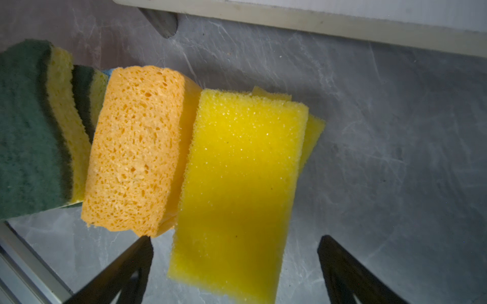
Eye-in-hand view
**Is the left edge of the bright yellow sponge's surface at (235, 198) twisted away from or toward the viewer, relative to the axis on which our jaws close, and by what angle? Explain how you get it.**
Normal (right, down, forward): x=-0.12, y=-0.03, z=-0.99
Line between the fingertips: x=1.00, y=0.00, z=0.04
Result: 9° away from the viewer

